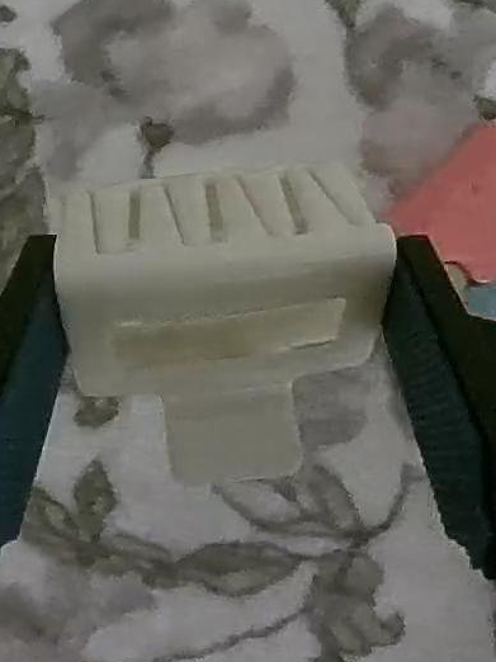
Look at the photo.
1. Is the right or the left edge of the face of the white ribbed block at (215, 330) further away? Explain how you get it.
Normal (right, down, forward): x=0.16, y=0.74, z=-0.65
Result: right
